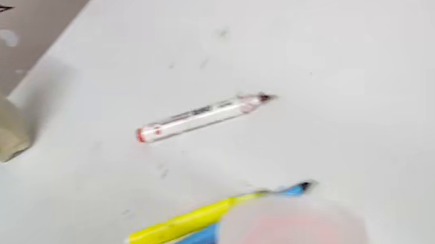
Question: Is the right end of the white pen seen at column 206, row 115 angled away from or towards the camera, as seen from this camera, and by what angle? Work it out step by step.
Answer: Ends: right column 273, row 95; left column 137, row 137
Axis, left to right (right, down, forward): [0.90, -0.26, -0.36]
Result: towards by 22 degrees

